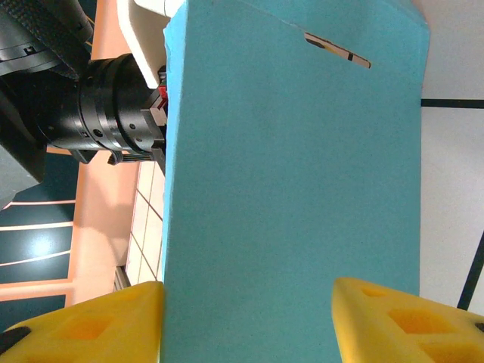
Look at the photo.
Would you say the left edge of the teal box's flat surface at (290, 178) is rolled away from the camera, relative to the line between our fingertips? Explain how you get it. Normal (right, down, forward): (0.52, -0.05, -0.85)
Line between the fingertips: (1.00, -0.02, -0.01)
Result: Nope
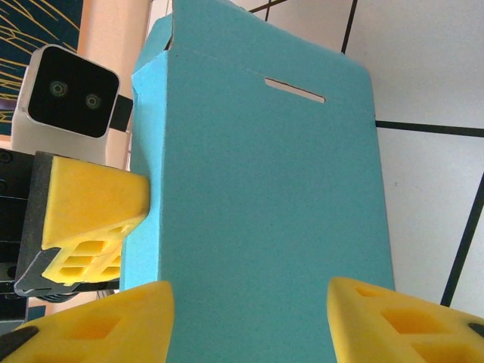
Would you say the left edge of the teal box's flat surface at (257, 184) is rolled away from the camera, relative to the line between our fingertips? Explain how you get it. Normal (right, down, forward): (0.56, -0.17, -0.81)
Line between the fingertips: (1.00, -0.02, -0.01)
Result: Nope
